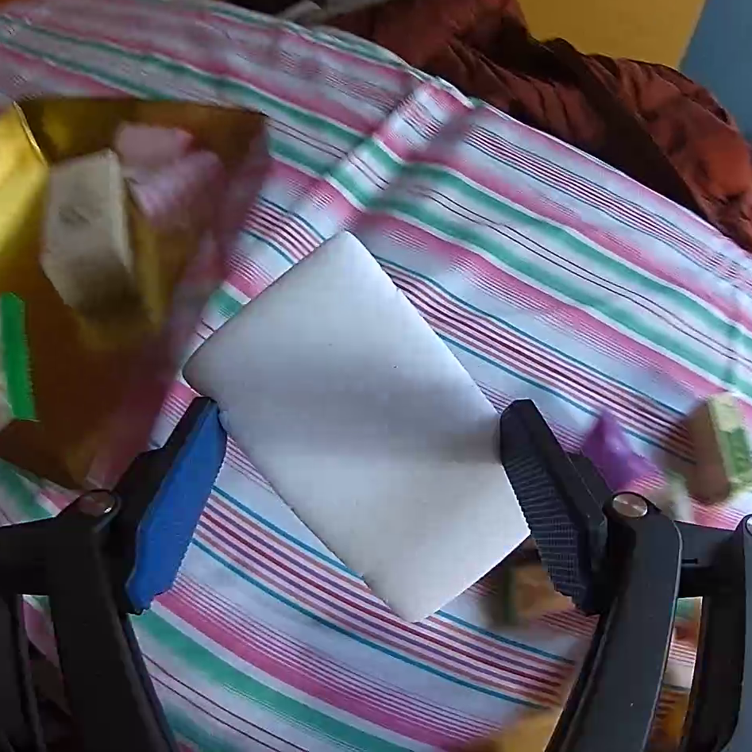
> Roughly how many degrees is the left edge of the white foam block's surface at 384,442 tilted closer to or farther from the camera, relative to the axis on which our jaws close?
3° closer
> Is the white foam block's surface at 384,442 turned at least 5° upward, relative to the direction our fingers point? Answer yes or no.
yes
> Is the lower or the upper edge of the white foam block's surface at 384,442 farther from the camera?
lower
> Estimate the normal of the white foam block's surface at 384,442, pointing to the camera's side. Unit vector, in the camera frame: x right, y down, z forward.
x=0.09, y=0.12, z=-0.99
